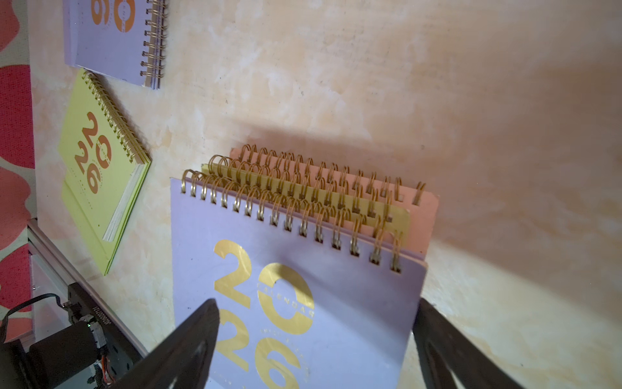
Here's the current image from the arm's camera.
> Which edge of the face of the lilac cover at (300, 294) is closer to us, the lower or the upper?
upper
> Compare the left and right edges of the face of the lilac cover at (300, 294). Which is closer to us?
right
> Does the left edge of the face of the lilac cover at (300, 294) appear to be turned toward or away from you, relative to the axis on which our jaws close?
away
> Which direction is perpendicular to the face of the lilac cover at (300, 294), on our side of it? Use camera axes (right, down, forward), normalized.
(-0.44, 0.18, -0.88)
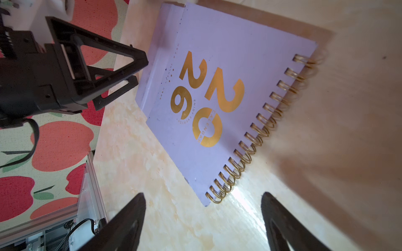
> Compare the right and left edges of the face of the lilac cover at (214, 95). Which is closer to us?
right
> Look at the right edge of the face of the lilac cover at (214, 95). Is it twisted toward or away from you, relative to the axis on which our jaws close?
toward
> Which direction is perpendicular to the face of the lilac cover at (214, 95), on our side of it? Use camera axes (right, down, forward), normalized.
(-0.62, 0.01, -0.78)
